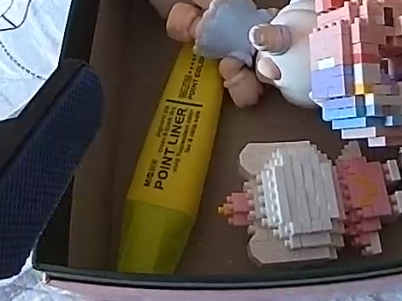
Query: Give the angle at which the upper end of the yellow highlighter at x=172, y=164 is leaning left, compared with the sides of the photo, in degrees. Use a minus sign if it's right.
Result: -15
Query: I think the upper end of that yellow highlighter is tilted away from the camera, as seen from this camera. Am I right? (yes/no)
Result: yes
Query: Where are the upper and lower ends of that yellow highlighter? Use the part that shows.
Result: x=203, y=49 and x=144, y=278
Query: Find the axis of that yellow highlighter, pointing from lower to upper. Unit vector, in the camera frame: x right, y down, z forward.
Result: (0.23, -0.91, 0.34)
